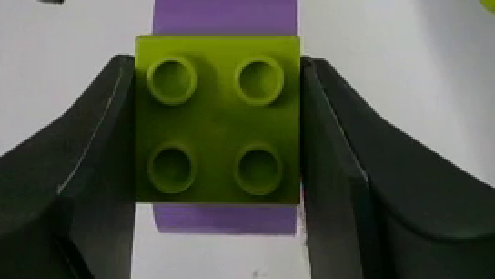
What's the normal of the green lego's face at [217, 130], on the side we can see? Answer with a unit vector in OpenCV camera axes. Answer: x=-0.03, y=0.16, z=-0.99
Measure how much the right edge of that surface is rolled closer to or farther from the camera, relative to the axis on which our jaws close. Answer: Closer by 3 degrees
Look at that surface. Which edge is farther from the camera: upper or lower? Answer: Lower
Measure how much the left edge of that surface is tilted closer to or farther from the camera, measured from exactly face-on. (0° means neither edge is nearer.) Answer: Farther by 4 degrees
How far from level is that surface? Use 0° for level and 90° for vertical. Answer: 51 degrees
